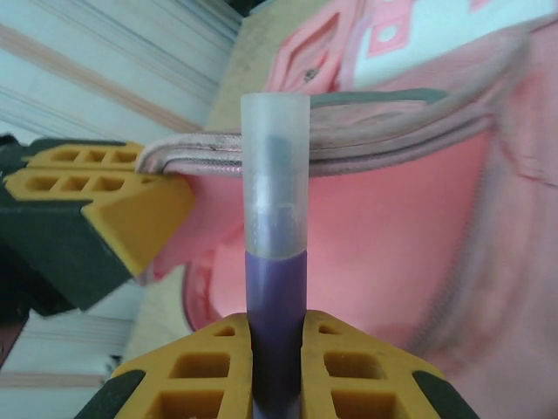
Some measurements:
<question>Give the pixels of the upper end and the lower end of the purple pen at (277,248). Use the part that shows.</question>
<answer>(276,93) and (277,418)</answer>
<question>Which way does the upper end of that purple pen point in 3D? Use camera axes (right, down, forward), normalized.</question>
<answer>(0.00, -0.98, -0.18)</answer>
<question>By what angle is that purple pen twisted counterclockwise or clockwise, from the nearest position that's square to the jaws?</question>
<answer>0°</answer>
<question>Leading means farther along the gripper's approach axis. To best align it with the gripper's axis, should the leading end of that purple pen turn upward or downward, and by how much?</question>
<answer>Turn it 73° down</answer>
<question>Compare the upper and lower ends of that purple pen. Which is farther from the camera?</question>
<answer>Lower</answer>
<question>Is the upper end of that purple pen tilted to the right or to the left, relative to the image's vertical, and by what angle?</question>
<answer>0°</answer>
